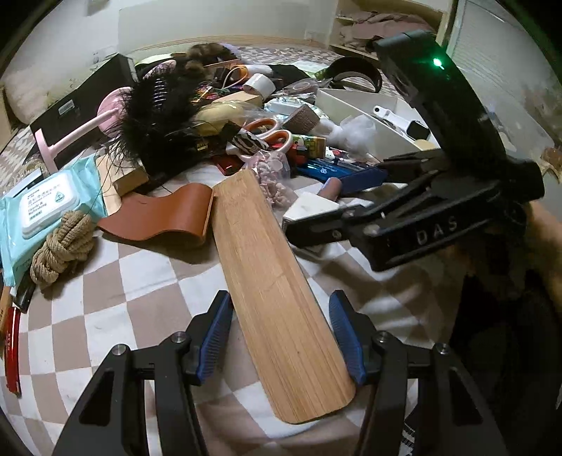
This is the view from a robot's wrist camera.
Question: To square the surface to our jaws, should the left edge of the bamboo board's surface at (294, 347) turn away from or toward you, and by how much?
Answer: turn it toward me by 19 degrees

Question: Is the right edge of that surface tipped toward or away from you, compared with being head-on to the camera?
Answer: toward me

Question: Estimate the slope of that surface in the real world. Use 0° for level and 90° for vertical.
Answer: 26 degrees

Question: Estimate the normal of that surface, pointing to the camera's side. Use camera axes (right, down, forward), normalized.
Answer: [-0.31, -0.52, -0.79]

